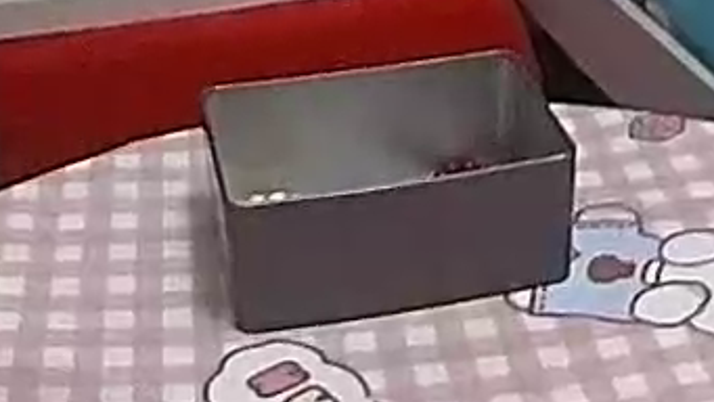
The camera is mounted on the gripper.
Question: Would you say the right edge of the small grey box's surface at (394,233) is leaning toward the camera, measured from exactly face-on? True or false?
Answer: false

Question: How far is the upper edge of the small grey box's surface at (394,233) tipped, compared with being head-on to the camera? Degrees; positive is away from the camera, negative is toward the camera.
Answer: -36

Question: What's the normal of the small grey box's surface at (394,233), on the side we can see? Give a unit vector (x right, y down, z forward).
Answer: [0.21, 0.56, -0.80]

